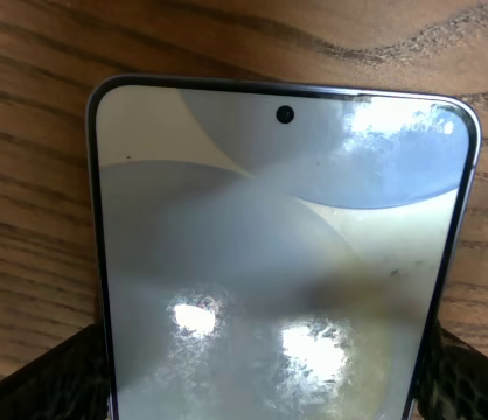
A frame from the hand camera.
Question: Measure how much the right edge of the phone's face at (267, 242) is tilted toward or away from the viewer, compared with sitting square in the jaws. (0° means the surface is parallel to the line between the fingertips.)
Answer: Toward the viewer by 1 degree

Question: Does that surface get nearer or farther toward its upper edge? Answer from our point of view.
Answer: Nearer

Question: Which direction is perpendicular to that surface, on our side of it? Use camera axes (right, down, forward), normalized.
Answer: [-0.09, 0.29, -0.95]

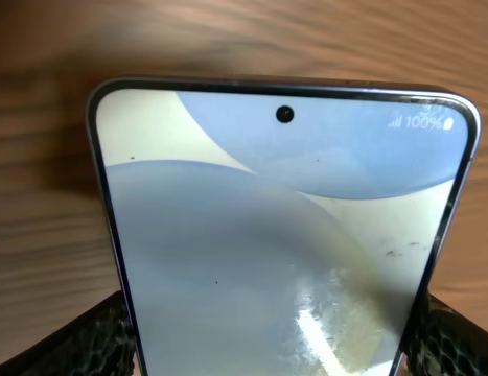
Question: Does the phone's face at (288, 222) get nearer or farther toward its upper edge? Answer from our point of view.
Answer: Nearer

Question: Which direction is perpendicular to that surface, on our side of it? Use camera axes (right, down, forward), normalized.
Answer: [-0.08, 0.44, -0.89]

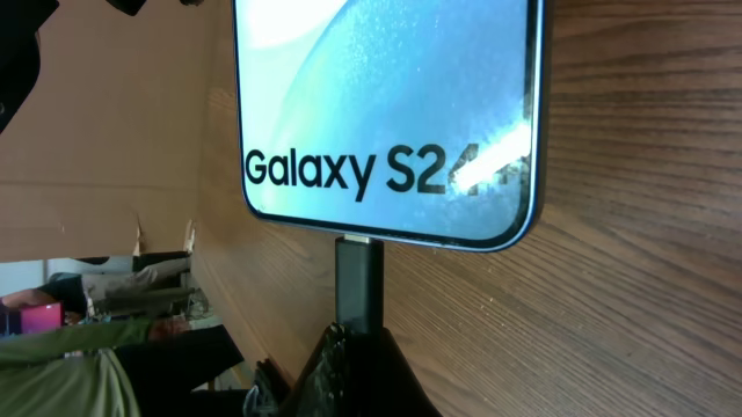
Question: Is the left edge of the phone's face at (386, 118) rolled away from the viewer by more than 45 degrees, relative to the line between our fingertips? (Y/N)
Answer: N

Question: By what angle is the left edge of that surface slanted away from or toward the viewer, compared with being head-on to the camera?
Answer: Away from the viewer by 32 degrees

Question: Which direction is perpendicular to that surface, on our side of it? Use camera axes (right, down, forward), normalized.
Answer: [-0.56, 0.14, -0.82]

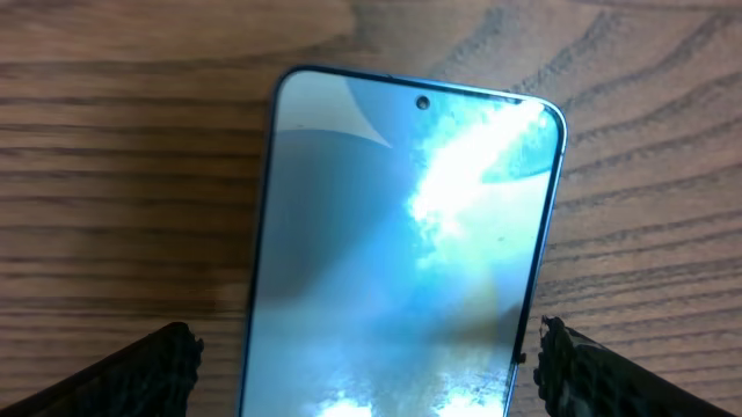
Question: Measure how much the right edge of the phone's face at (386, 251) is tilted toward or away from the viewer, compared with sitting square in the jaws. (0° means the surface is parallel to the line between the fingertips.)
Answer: Away from the viewer by 1 degree

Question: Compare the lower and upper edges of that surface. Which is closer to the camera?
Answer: The upper edge

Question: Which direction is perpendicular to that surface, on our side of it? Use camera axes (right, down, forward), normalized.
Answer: [0.02, 0.14, -0.99]

